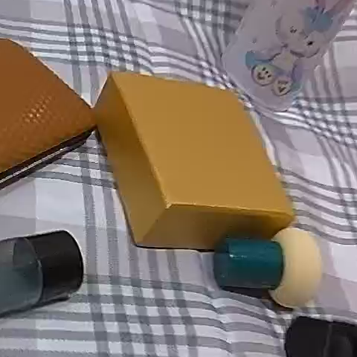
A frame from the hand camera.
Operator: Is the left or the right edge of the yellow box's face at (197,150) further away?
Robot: Right.
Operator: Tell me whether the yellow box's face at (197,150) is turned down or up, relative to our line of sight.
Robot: Up.
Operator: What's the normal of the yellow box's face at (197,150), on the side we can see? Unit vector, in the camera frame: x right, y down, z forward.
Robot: [0.46, -0.61, -0.65]
